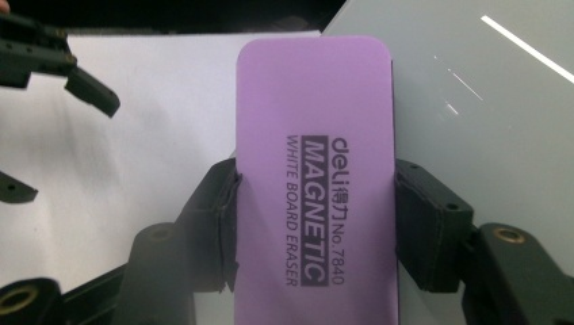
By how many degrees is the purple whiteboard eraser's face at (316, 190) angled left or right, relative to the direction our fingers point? Left by 6°.
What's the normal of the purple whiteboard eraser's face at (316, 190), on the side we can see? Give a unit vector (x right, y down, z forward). [-0.08, -0.07, -0.99]
